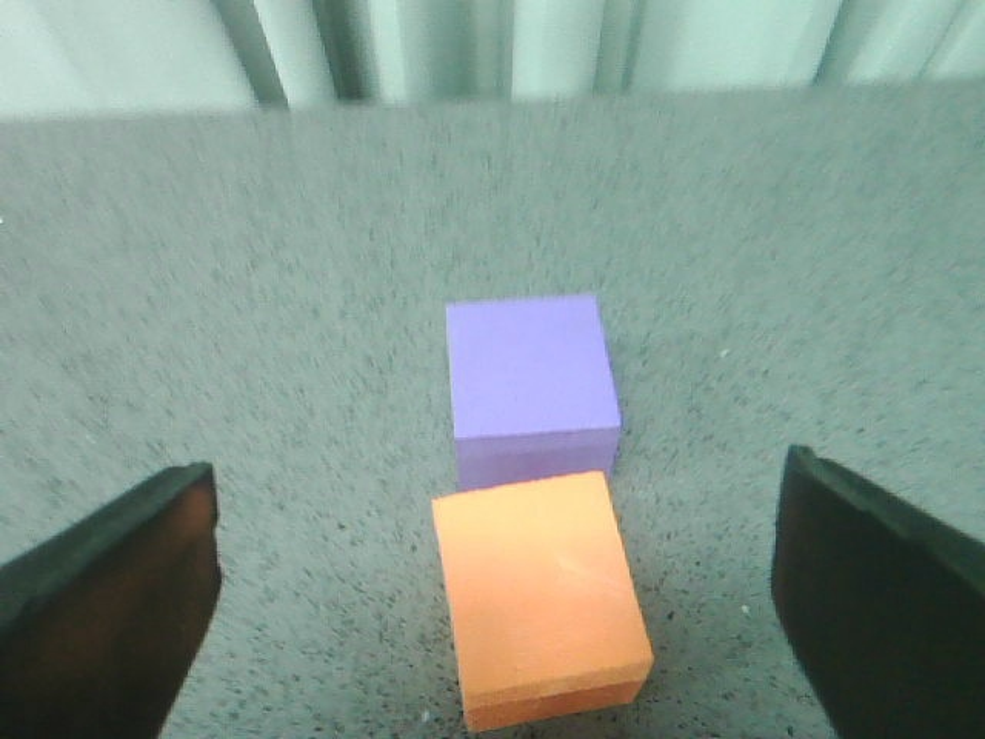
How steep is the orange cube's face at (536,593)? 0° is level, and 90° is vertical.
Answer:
1 deg
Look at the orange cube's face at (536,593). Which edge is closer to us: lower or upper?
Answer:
the lower edge
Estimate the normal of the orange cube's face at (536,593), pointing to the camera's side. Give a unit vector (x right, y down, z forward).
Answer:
[-0.02, -0.56, -0.83]
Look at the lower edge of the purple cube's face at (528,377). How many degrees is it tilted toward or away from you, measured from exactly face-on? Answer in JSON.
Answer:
{"direction": "toward", "degrees": 32}
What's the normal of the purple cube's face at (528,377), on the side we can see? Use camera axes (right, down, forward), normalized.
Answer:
[-0.02, -0.54, -0.84]
